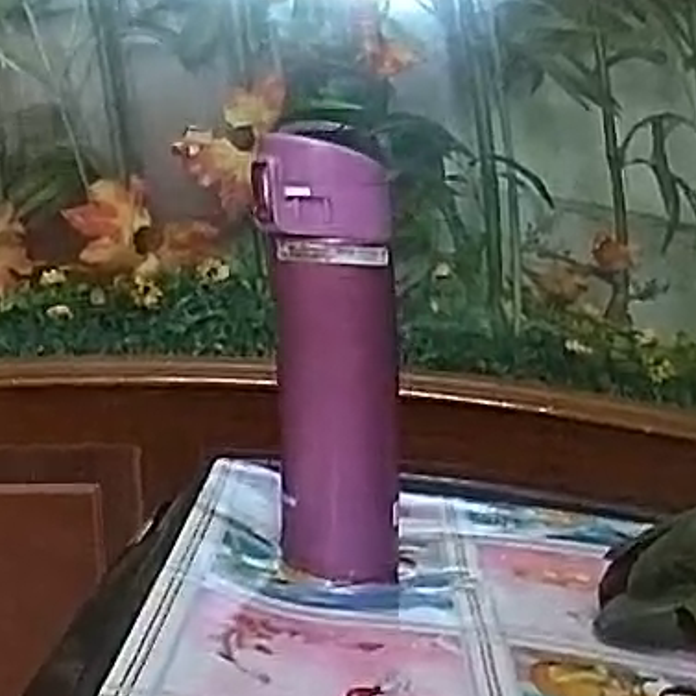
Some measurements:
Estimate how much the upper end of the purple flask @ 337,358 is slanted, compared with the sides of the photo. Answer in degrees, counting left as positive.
3
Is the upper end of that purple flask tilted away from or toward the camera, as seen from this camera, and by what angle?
toward the camera by 8 degrees
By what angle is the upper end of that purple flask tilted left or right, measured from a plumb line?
left by 1 degree
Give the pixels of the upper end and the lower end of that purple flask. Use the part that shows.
317,132 and 340,587
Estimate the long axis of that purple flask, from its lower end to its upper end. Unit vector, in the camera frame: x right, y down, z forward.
(0.01, -0.99, -0.13)
